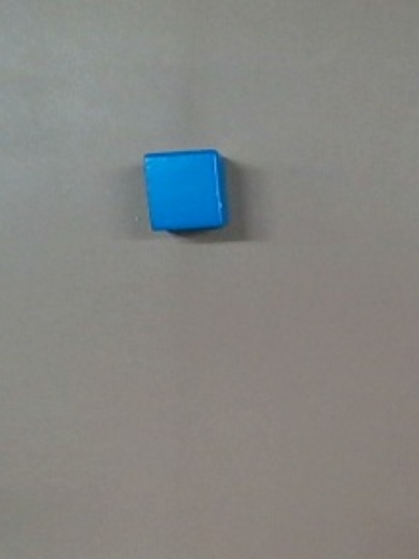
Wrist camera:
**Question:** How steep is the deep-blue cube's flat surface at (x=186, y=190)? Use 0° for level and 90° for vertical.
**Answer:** 3 degrees.

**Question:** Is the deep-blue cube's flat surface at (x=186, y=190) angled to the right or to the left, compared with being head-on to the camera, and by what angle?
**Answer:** 9 degrees left.

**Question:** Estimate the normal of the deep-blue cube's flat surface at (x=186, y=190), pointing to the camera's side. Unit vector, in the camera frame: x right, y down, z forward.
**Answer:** x=-0.13, y=0.13, z=-0.98

